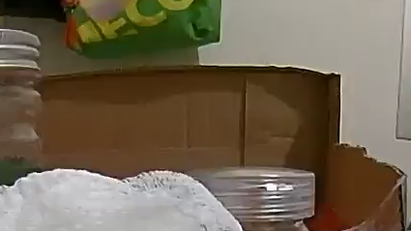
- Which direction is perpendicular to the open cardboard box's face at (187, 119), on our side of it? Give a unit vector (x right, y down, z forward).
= [-0.08, -0.04, -1.00]
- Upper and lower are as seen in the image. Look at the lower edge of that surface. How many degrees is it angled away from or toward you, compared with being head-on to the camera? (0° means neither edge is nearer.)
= 2° toward.
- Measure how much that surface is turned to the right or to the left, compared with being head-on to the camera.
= 6° left.
